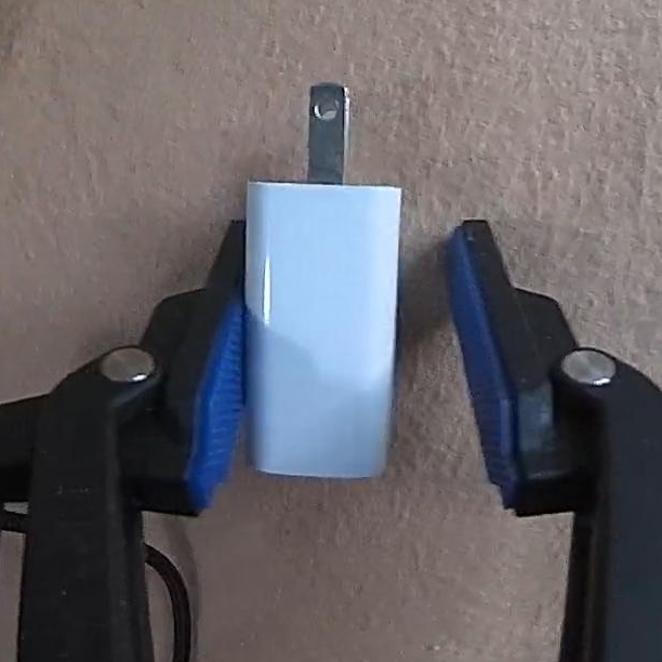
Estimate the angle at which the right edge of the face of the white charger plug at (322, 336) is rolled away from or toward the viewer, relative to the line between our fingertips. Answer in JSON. {"direction": "away", "degrees": 1}
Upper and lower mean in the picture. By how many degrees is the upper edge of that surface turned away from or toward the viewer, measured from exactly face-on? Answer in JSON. {"direction": "toward", "degrees": 15}
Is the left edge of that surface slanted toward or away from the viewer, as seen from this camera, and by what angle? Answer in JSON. {"direction": "away", "degrees": 2}
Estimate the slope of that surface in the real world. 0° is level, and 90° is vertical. 6 degrees
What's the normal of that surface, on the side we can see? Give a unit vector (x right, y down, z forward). x=-0.01, y=0.25, z=-0.97
